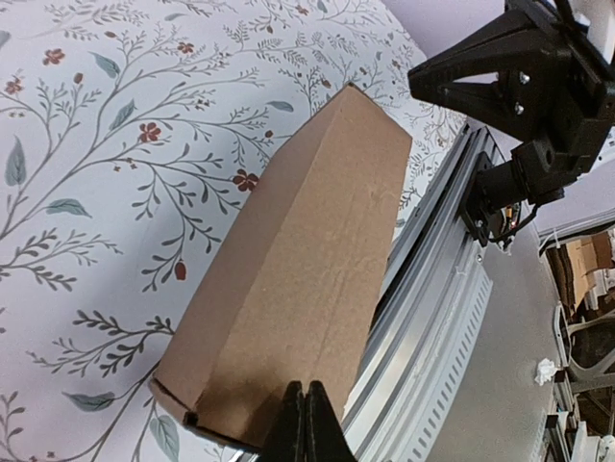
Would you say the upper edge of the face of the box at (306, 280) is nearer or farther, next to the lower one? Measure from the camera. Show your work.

Normal (right, down, forward): [0.50, -0.32, -0.80]
Result: Farther

